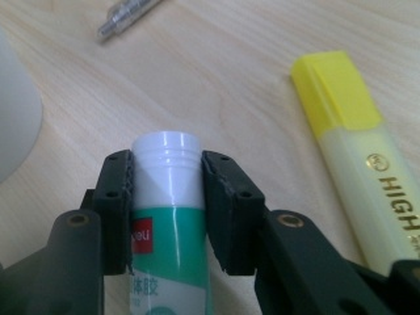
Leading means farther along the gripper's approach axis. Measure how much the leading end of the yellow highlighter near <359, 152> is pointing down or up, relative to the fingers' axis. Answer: up by 45 degrees
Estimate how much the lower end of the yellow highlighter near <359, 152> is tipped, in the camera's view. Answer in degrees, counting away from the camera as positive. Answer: -22
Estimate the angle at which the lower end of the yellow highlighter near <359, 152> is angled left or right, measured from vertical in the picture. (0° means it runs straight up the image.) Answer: right by 24 degrees
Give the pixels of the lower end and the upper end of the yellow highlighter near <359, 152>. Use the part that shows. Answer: <413, 272> and <314, 51>
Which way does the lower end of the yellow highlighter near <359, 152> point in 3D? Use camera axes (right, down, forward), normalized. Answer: (0.14, 0.89, -0.43)
